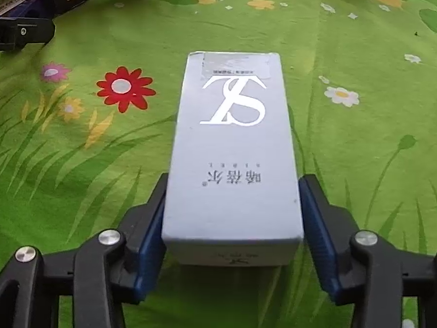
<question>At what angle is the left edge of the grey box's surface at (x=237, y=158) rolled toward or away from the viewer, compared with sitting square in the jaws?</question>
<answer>0 degrees.</answer>
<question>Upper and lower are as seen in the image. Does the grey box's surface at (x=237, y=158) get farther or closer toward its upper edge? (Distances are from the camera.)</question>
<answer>Farther.</answer>
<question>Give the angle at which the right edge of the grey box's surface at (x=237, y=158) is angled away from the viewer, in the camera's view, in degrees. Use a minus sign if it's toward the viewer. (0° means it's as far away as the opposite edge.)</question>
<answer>0</answer>
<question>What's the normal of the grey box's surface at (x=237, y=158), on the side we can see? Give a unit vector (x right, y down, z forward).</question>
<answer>[-0.05, -0.48, -0.87]</answer>
